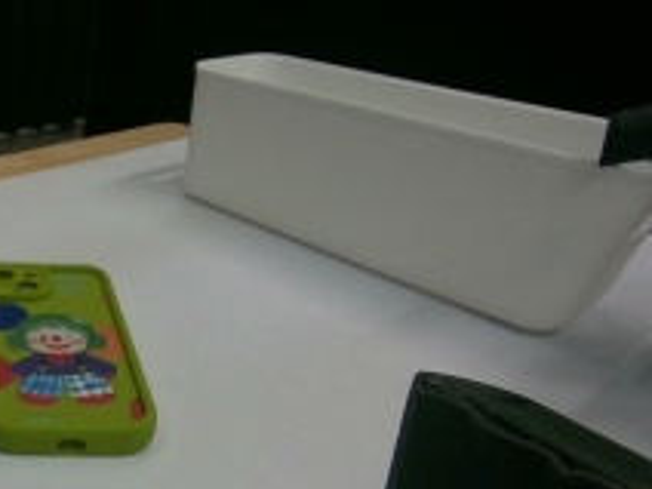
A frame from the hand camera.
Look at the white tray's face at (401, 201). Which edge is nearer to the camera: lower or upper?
Upper
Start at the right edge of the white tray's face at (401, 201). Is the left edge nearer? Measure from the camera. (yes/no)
No
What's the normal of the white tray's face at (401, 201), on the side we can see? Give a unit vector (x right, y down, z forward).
x=-0.50, y=0.25, z=-0.83
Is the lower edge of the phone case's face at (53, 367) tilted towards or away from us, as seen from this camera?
Towards
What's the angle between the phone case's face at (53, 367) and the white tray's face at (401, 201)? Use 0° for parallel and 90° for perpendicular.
88 degrees
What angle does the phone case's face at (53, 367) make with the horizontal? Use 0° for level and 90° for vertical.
0 degrees
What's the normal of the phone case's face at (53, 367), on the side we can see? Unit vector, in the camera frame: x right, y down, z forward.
x=0.25, y=-0.90, z=-0.36
